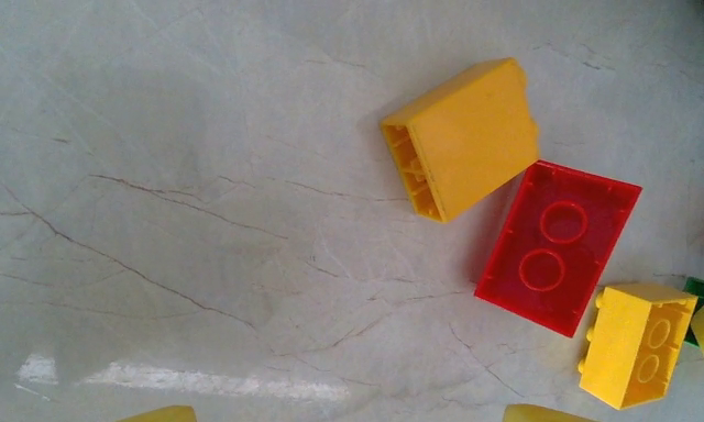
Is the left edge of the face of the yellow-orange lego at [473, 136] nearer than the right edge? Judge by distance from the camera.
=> yes
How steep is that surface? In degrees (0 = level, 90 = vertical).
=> 1°
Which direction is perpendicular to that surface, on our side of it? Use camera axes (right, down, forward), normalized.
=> x=0.41, y=0.16, z=-0.90
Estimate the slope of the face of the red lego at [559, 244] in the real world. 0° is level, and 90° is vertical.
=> 56°
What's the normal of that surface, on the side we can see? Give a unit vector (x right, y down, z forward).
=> x=-0.46, y=-0.14, z=-0.88
